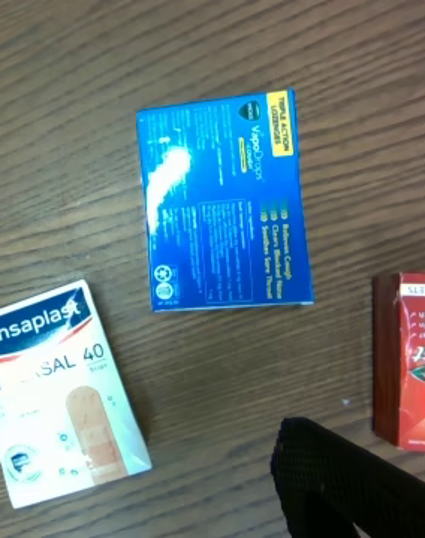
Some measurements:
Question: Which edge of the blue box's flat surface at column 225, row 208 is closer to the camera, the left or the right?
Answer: left

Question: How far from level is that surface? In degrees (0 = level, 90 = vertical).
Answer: 1°

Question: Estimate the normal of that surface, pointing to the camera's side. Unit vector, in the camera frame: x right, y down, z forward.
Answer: (0.12, -0.02, -0.99)

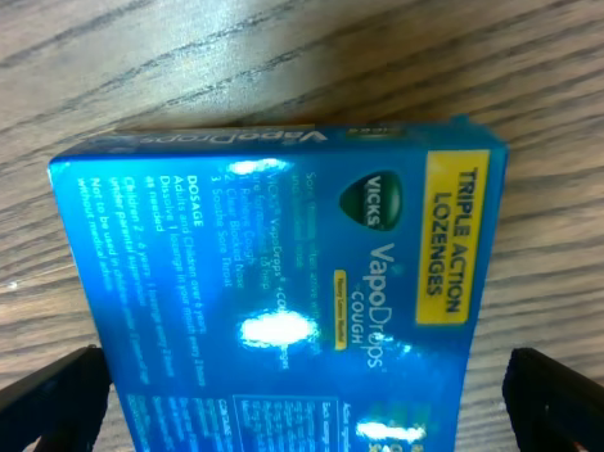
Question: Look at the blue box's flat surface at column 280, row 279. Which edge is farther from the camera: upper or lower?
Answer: lower

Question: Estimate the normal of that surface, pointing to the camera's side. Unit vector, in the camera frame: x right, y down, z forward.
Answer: (-0.05, 0.41, -0.91)

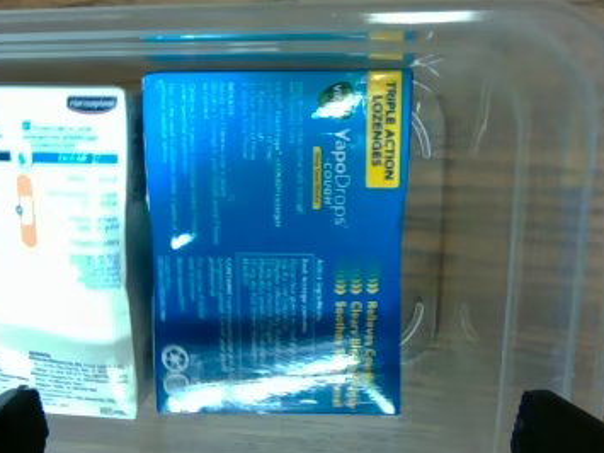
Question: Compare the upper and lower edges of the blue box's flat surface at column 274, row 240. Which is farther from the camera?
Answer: lower

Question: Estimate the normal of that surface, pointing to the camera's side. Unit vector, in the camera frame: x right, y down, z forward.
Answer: (0.04, 0.20, -0.98)

